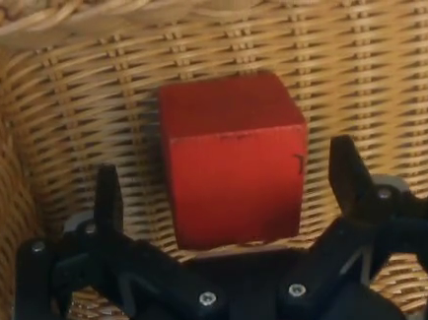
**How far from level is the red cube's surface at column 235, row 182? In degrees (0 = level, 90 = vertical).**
5 degrees

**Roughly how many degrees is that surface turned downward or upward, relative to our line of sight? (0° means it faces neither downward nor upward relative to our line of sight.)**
31 degrees down

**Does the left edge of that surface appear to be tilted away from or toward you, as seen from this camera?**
toward

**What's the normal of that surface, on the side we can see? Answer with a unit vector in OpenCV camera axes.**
x=0.11, y=0.48, z=-0.87

